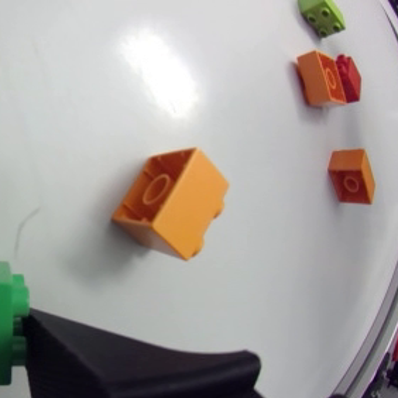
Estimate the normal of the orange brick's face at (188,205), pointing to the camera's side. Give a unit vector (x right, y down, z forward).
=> x=0.63, y=0.01, z=-0.78
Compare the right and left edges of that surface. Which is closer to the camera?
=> the left edge
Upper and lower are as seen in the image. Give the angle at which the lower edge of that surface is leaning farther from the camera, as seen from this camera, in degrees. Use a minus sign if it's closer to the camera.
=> 2
